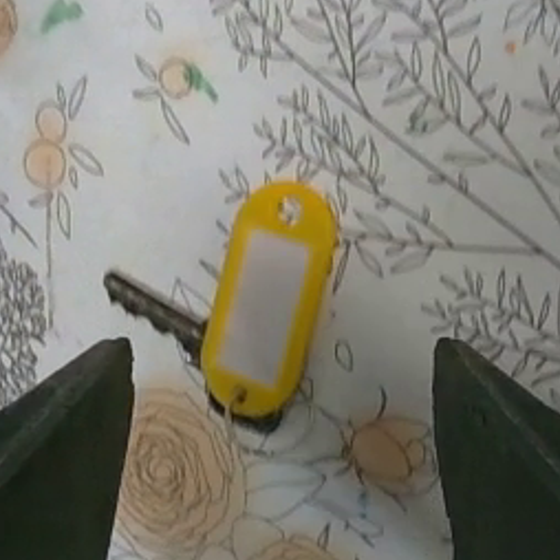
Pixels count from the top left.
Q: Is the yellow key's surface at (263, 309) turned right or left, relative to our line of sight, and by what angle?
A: 23 deg left
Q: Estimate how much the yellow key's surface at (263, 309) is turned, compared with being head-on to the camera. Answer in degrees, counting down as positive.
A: 3
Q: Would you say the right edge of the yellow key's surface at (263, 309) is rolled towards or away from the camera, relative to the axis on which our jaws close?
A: towards
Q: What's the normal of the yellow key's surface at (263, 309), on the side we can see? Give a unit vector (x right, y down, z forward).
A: x=-0.37, y=0.02, z=-0.93
